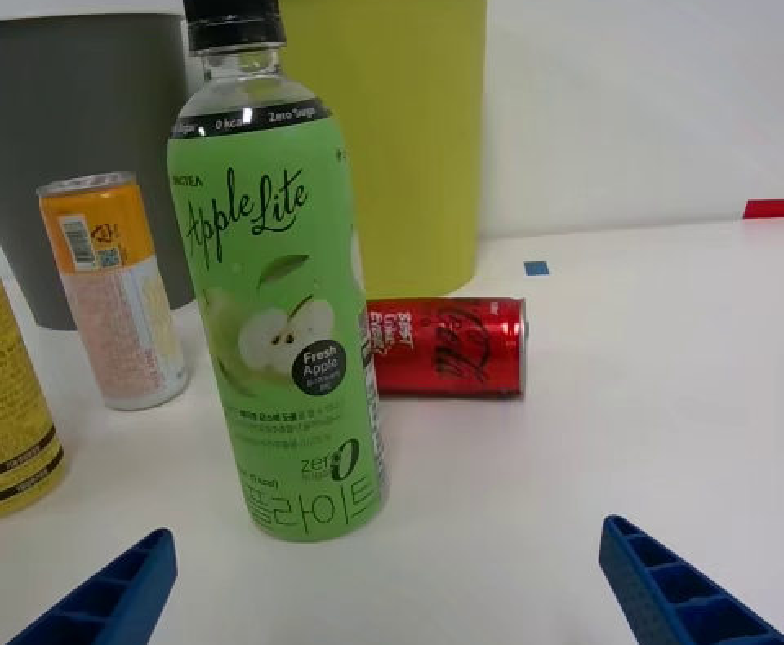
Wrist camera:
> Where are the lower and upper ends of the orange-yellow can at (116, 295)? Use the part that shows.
(146, 406) and (85, 176)
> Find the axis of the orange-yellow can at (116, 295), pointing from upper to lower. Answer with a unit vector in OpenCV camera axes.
[0.07, 0.92, 0.38]
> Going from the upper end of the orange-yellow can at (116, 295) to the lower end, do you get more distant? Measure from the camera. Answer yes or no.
Yes
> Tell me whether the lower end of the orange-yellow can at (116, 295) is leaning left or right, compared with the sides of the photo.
Right
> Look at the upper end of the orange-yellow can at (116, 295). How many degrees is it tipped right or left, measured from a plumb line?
Right by 1 deg
